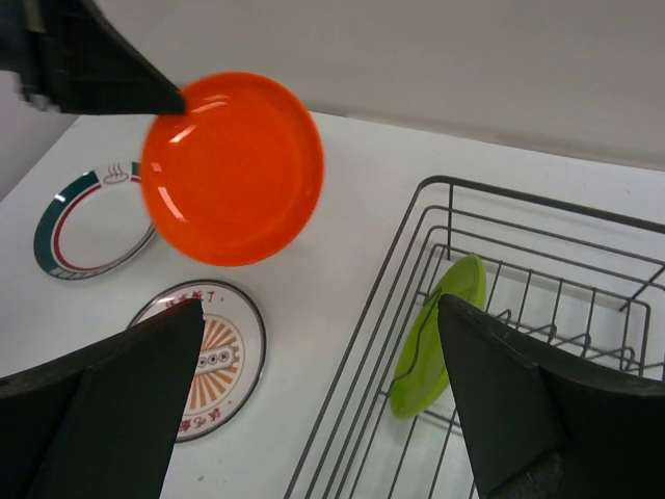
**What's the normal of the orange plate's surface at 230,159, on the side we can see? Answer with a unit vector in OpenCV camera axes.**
(-0.20, -0.12, -0.97)

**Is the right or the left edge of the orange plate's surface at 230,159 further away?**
Left.

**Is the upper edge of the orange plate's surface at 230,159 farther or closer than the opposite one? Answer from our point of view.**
Farther.

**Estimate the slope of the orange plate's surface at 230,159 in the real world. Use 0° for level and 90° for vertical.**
23 deg.

